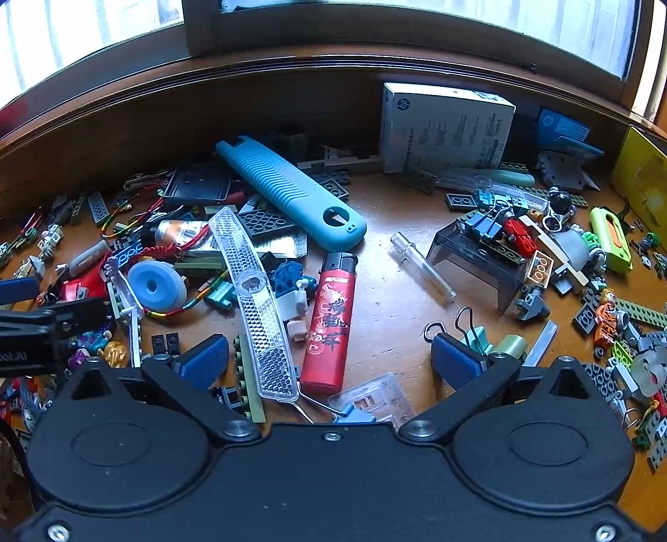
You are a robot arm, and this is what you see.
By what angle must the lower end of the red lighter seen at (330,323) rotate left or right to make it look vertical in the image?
turn it right by 8°
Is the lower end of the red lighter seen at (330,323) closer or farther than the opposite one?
closer
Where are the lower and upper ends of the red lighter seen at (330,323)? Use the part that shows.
(319,395) and (340,251)
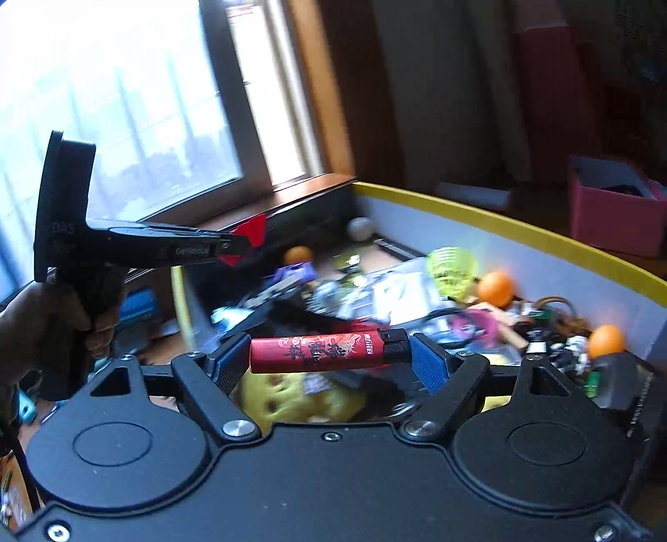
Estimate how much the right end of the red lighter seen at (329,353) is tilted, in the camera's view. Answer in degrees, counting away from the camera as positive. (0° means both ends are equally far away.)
3
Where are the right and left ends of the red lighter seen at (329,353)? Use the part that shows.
(409,344) and (249,358)
